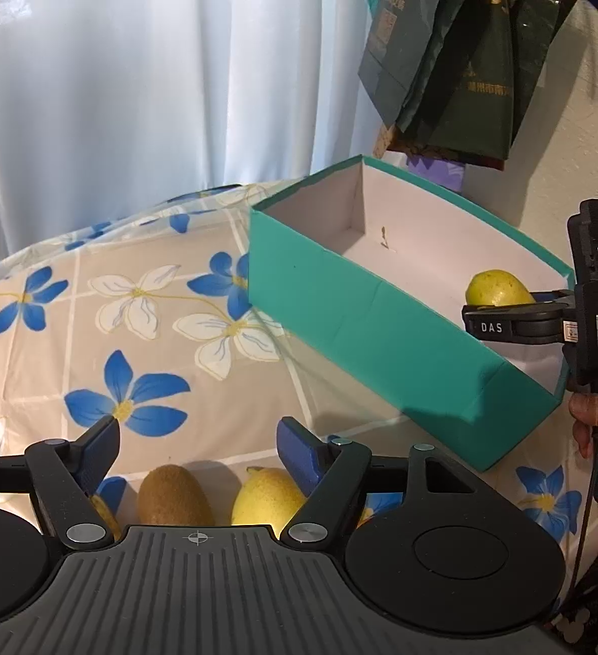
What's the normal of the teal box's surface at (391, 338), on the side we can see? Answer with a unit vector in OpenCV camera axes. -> [-0.61, 0.54, -0.58]
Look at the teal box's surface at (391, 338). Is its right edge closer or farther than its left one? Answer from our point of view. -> closer
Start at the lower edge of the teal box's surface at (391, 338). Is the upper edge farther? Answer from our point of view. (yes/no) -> no
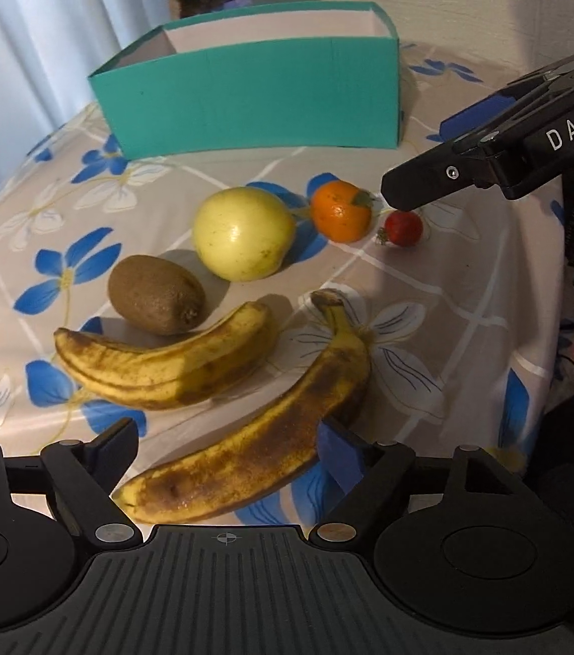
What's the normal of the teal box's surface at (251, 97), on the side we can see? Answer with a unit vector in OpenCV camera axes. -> [-0.14, 0.85, -0.50]
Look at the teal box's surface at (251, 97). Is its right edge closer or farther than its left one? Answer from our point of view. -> closer
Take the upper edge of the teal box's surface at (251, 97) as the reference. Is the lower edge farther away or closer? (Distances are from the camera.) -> farther away
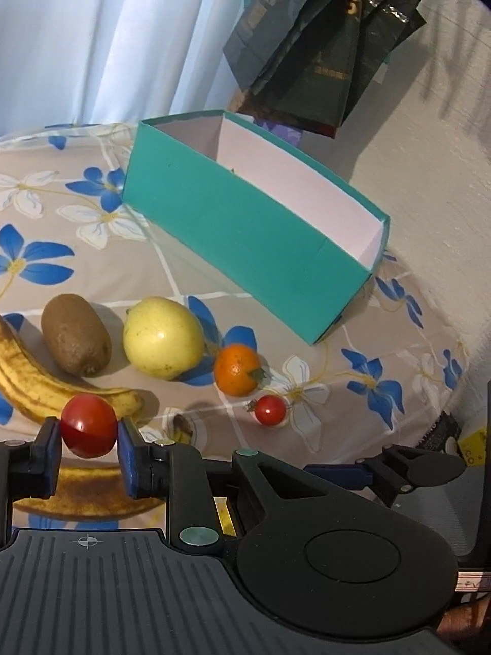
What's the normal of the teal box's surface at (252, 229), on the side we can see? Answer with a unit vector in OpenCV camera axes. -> [-0.44, 0.51, -0.74]
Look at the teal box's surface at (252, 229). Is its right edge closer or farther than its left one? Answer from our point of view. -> closer
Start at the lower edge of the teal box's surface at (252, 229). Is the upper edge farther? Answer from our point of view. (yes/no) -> no
